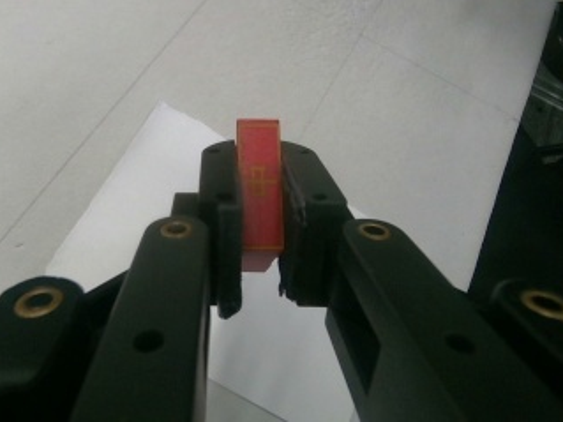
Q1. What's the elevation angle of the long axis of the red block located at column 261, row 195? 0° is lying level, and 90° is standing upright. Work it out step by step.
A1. Ends: upper column 259, row 120; lower column 263, row 271
Axis, lower to upper (right, down, forward): x=-0.04, y=-0.97, z=0.23
Up: x=0.24, y=-0.34, z=-0.91
Result: 6 degrees

